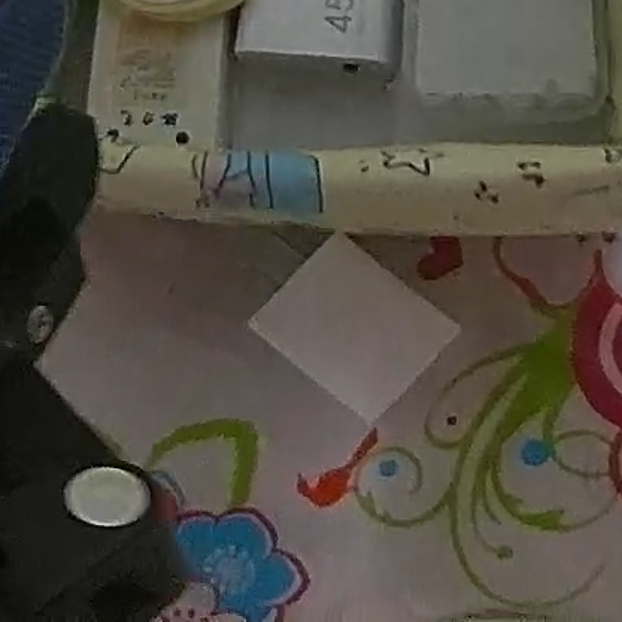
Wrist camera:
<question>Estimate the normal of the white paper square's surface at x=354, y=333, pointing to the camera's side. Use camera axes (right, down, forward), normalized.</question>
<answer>[-0.18, 0.02, -0.98]</answer>
